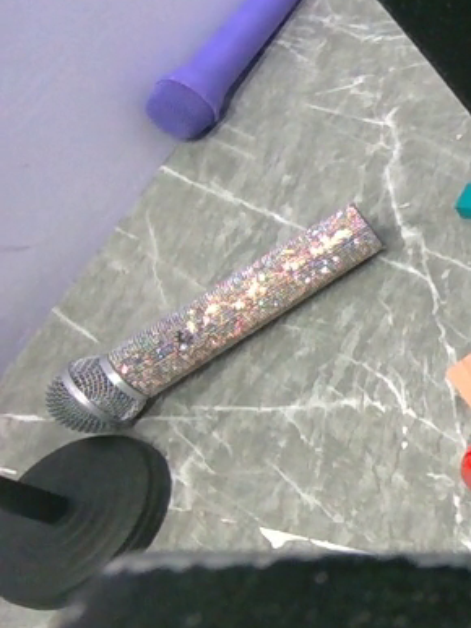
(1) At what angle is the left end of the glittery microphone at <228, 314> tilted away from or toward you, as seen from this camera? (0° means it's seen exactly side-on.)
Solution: away by 8 degrees
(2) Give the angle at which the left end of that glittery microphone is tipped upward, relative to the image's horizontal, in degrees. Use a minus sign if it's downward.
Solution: -32
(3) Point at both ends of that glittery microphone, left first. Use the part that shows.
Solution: <58, 421> and <369, 226>
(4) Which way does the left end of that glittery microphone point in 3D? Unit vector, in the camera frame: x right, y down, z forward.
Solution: [-0.79, 0.60, 0.13]
